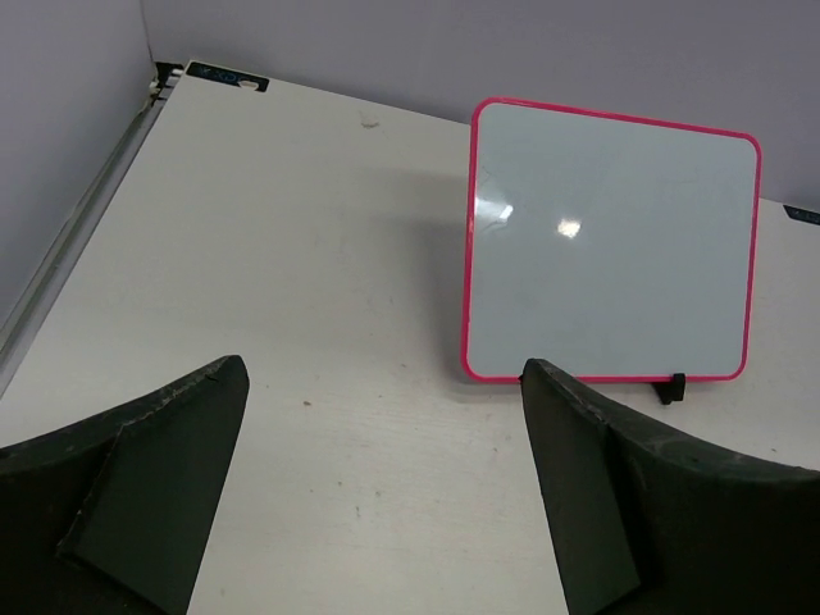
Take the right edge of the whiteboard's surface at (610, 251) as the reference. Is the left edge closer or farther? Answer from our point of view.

Closer.

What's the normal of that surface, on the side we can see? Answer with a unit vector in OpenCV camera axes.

x=0.21, y=0.04, z=-0.98

